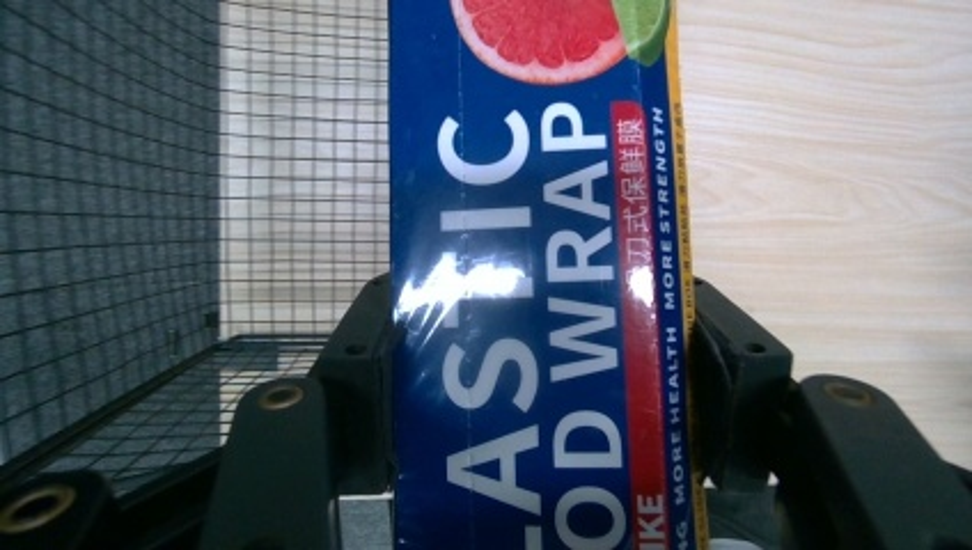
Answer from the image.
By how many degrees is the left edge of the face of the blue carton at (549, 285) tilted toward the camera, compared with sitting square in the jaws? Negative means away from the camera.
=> -4
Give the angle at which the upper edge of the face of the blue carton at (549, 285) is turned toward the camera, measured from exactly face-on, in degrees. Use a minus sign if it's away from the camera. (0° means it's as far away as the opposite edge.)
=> -2
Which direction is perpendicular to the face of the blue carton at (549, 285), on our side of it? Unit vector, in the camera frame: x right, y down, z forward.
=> [-0.06, -0.06, -1.00]
